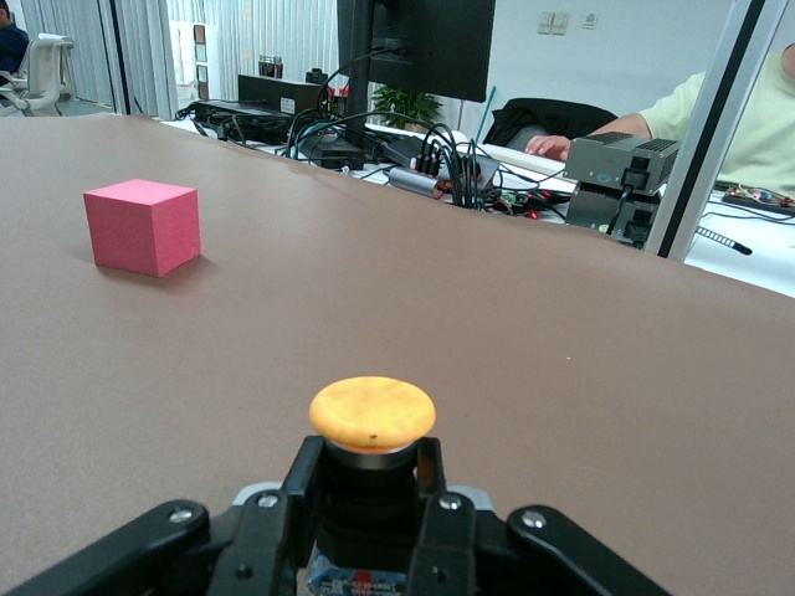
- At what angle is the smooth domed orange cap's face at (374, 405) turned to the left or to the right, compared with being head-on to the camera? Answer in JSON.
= {"direction": "right", "degrees": 6}
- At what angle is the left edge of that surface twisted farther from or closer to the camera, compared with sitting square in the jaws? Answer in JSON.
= {"direction": "closer", "degrees": 6}
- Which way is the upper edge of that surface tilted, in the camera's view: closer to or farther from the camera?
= Farther.
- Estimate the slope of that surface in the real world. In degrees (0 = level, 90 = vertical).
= 7°.
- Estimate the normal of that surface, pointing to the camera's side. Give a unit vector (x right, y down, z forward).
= x=0.08, y=-0.94, z=-0.33
